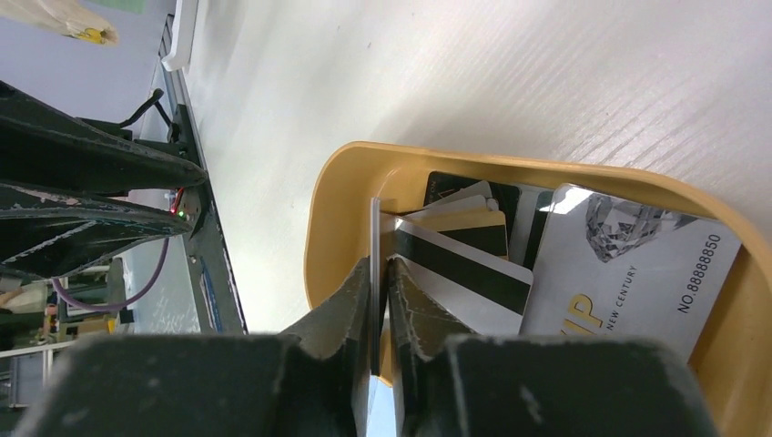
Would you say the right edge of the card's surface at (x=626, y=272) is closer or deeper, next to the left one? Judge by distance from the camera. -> closer
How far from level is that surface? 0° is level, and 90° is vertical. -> 0 degrees
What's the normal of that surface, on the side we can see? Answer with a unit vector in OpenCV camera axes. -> x=-0.74, y=-0.03, z=-0.68
